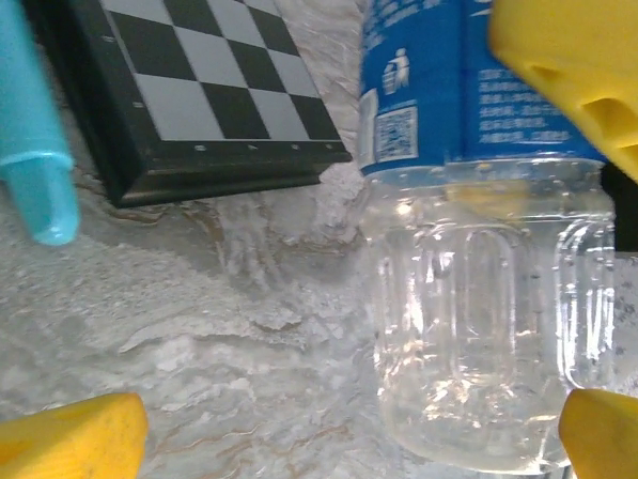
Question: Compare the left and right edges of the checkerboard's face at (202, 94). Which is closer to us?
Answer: left

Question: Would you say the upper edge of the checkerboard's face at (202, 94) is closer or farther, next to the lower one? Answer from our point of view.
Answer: farther

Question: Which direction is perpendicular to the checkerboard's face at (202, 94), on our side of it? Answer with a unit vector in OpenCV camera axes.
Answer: x=0.66, y=-0.40, z=-0.64

